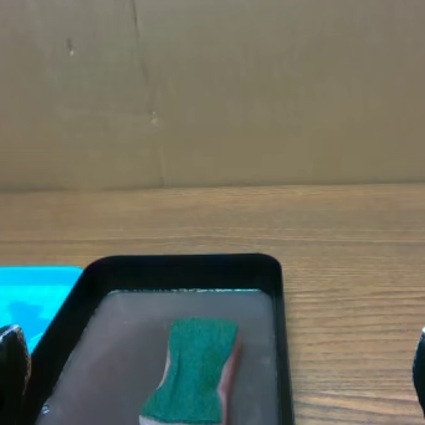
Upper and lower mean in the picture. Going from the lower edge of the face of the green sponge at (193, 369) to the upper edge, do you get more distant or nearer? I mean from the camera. more distant
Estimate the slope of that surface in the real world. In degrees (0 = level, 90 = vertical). 1 degree
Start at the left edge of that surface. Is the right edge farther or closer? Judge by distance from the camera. closer
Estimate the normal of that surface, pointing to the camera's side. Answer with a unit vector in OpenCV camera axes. [-0.08, -0.88, -0.47]
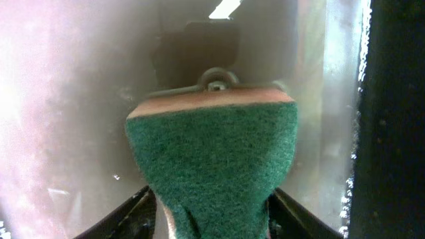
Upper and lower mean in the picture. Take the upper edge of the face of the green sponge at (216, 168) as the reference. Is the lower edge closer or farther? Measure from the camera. farther
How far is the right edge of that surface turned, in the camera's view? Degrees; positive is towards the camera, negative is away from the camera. -3
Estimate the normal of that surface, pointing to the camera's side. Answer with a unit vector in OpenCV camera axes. [0.03, 0.28, -0.96]
